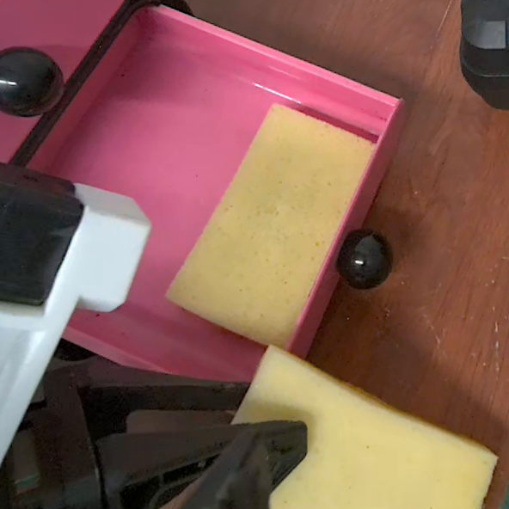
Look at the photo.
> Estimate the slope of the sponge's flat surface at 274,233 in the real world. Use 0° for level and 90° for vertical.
17°
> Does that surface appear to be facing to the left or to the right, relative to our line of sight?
Left
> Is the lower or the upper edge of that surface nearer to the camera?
Lower
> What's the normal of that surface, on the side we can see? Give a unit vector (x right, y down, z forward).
[-0.27, -0.21, -0.94]
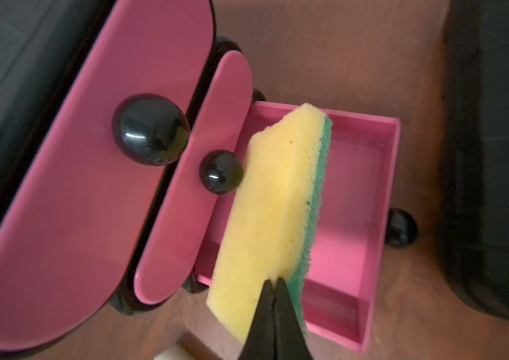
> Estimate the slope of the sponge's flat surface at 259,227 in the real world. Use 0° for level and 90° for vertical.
35°
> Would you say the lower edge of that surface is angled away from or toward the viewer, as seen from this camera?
Toward
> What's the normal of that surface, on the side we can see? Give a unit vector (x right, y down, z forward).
[-0.82, -0.30, -0.49]
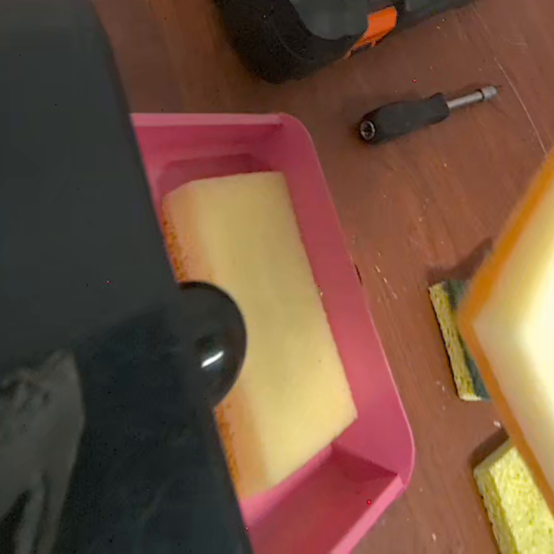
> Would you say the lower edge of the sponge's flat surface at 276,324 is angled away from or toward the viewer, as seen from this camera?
Toward
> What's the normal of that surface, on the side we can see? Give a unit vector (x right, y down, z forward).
[0.72, -0.26, -0.65]
